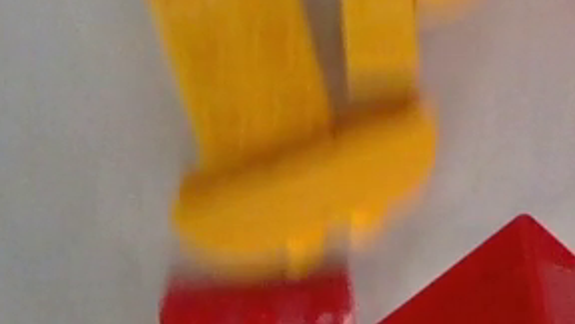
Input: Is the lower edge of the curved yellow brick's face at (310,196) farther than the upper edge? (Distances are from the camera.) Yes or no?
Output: Yes.
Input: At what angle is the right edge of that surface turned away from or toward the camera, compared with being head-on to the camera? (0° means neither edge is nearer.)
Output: 0°.
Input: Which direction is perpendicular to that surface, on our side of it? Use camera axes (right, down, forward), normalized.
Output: x=-0.02, y=0.25, z=-0.97
